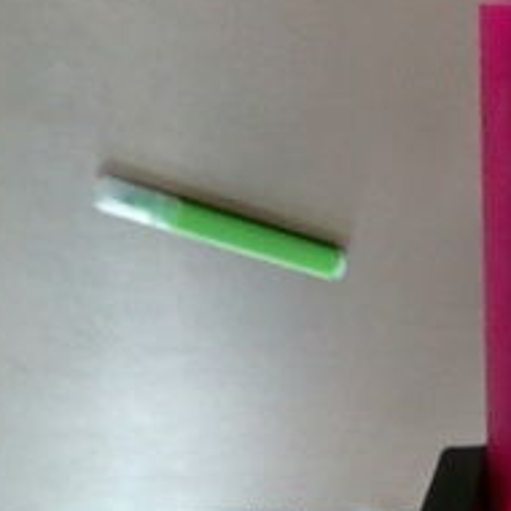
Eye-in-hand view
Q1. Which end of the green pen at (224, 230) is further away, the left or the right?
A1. Right.

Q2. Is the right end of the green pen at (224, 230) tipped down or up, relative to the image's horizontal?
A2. Down.

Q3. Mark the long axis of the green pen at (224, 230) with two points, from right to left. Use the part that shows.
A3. (345, 267) and (95, 190)

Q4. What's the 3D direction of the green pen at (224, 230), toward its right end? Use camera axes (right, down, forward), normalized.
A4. (0.87, 0.28, 0.41)

